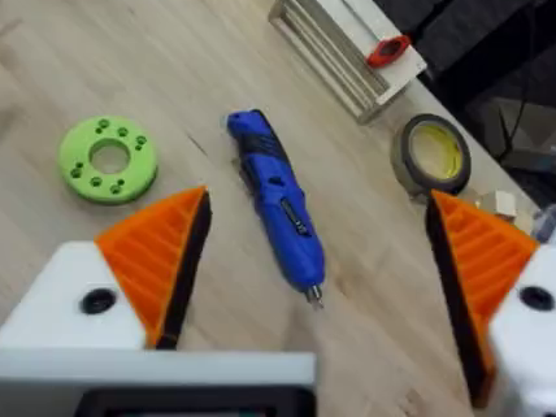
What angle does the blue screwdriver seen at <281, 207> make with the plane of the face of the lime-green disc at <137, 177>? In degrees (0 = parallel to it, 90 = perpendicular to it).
1 deg
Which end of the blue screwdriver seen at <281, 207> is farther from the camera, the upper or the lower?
Upper
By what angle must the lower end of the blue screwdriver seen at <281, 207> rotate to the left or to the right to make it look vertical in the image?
Turn it left by 20 deg
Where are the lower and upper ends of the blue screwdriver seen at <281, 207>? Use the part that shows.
<318, 308> and <245, 109>
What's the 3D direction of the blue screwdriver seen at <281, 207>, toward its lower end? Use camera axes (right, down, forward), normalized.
[0.34, 0.92, -0.18]
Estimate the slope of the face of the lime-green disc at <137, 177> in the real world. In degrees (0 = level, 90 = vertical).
1 deg
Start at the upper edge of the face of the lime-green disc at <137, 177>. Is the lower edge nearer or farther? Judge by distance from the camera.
Nearer
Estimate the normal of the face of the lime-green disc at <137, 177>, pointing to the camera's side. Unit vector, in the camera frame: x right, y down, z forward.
[0.31, -0.27, -0.91]
